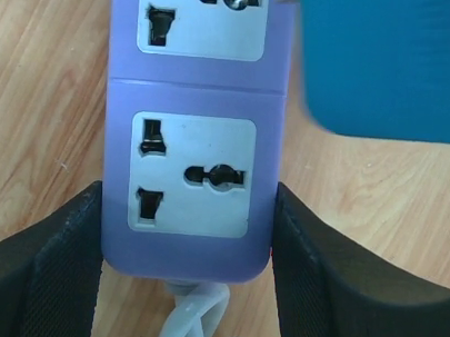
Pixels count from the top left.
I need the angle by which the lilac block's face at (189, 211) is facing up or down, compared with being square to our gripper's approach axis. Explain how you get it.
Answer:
Normal (right, down, forward): (0.04, 0.23, -0.97)
Fingers: (-0.02, -0.81, 0.59)
Result: up by 41°
